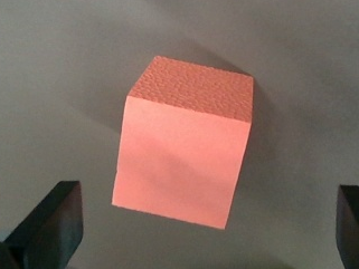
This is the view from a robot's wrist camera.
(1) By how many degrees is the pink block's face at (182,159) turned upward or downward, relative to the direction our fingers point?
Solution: Down by 8 deg
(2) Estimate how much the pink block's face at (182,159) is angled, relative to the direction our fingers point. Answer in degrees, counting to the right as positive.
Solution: -1
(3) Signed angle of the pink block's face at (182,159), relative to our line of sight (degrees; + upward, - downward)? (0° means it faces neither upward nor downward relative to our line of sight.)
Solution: -28
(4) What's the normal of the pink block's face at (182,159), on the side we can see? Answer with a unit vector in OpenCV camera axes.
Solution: x=-0.15, y=0.42, z=-0.89
